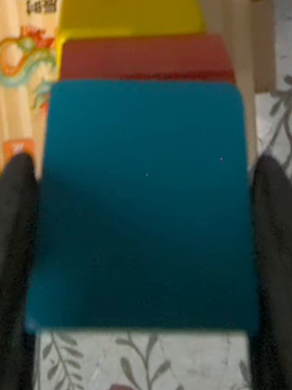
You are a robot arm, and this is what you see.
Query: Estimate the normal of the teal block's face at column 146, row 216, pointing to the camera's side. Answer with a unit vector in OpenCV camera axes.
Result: (0.00, 0.02, -1.00)
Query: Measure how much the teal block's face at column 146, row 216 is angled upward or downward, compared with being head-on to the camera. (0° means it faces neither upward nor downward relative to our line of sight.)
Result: 3° down
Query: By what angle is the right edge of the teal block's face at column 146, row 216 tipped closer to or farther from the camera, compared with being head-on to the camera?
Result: 0°
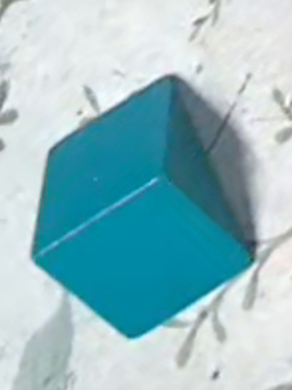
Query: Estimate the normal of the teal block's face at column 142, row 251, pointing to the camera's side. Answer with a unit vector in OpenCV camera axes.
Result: (-0.02, 0.66, -0.75)
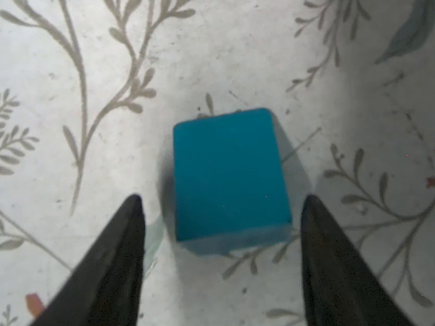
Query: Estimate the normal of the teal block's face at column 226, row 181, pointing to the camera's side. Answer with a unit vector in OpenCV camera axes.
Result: (-0.15, -0.26, -0.95)
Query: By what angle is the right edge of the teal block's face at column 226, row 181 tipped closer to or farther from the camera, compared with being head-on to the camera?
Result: 7° closer
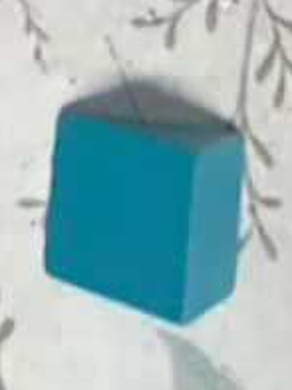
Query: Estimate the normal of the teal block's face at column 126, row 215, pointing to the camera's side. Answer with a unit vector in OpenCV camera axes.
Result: (-0.35, 0.17, -0.92)
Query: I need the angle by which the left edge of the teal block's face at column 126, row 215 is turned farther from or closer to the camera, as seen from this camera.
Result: 22° farther
